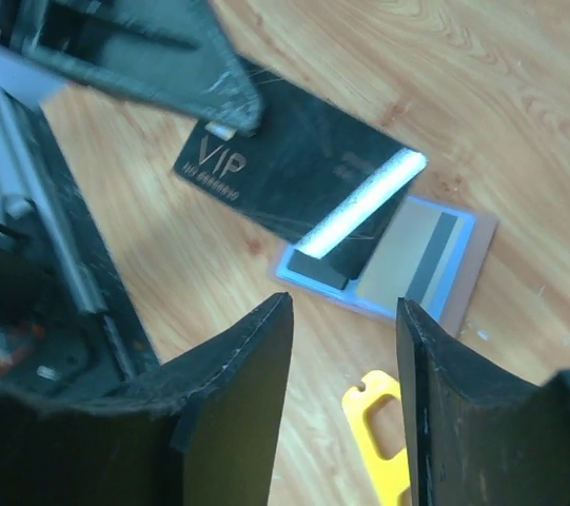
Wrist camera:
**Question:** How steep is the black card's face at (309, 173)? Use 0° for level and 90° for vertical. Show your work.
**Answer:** Normal (right, down, forward): (-0.29, -0.02, -0.96)
Up: (-0.37, -0.37, -0.85)
Result: 22°

